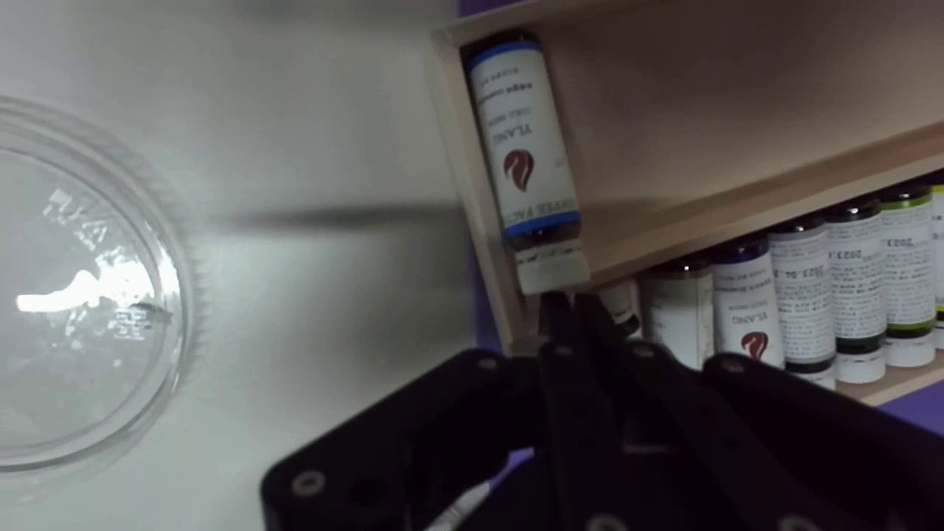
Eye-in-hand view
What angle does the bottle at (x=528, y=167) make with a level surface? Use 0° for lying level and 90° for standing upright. 14 deg
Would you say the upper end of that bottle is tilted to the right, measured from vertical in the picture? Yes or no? no
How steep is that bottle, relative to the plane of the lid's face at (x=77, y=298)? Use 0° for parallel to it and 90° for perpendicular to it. 14 deg
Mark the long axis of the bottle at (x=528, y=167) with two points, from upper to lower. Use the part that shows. (x=493, y=35) and (x=560, y=289)
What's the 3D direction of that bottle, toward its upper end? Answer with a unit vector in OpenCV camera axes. (-0.26, -0.97, -0.03)
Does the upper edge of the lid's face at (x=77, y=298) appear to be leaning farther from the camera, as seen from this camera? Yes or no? no
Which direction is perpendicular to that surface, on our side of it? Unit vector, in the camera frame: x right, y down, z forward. (0.21, 0.22, -0.95)
